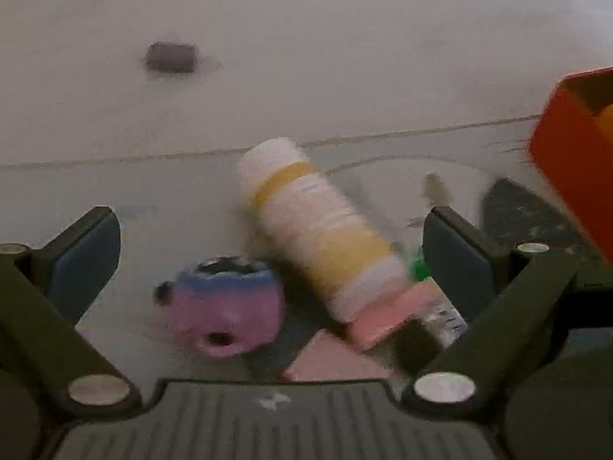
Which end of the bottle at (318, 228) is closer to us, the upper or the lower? the lower end
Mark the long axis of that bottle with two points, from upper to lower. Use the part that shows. (250, 149) and (386, 305)
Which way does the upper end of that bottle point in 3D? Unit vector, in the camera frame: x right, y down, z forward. (-0.59, -0.70, 0.39)
